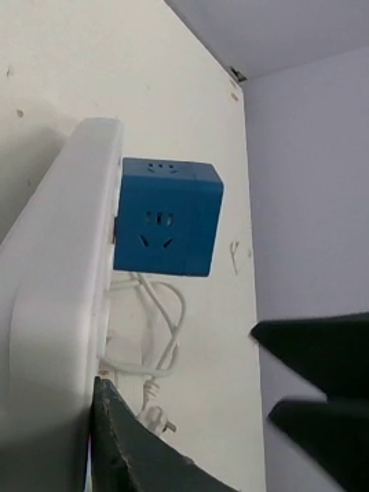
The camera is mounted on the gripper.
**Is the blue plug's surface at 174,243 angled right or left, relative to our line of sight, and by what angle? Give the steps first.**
Normal (right, down, forward): [0.10, 0.29, -0.95]
Result: 5° right.

